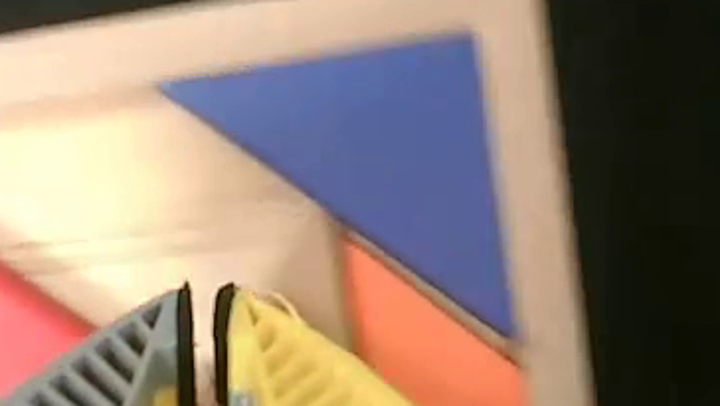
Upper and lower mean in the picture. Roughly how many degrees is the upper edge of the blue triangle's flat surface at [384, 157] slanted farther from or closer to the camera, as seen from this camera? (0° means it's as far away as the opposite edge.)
Closer to the camera by 5°
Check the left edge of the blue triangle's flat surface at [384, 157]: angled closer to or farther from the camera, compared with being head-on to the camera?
Closer to the camera
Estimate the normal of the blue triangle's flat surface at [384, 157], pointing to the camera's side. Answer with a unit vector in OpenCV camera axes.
[0.21, 0.13, -0.97]
